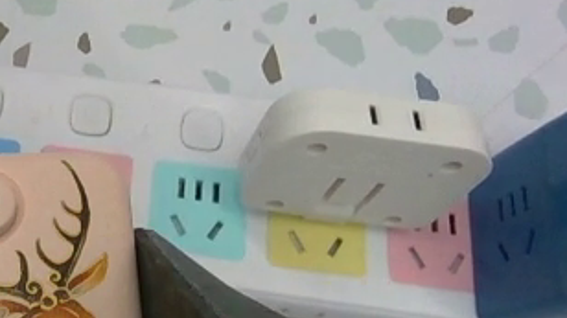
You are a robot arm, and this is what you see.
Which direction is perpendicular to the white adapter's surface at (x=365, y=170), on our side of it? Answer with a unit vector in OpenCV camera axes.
(0.06, 0.84, -0.53)
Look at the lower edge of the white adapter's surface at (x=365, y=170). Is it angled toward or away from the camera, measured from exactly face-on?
Away
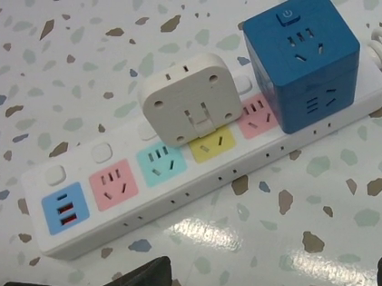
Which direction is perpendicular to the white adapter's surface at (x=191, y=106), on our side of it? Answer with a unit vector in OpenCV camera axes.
(0.27, 0.66, -0.70)
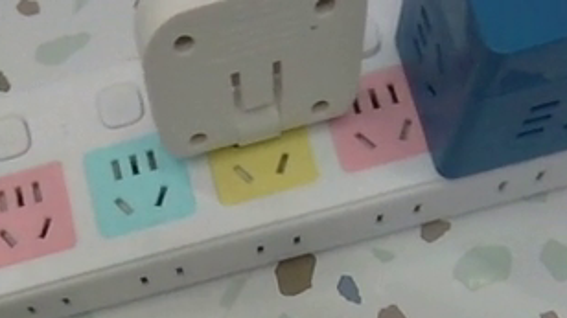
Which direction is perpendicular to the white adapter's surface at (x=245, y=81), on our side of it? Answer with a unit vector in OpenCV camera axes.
(0.27, 0.72, -0.64)
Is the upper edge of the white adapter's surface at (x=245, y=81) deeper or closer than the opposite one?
Closer
